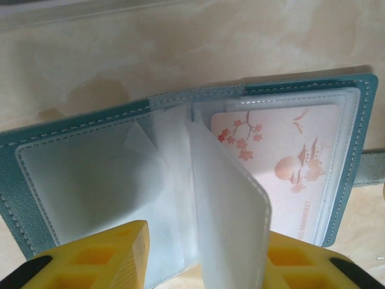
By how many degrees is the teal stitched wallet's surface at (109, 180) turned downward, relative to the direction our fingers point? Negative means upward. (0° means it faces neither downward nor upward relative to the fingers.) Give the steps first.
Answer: Normal (right, down, forward): (0.29, 0.34, -0.89)
Fingers: (-0.01, -0.43, 0.90)
Result: -5
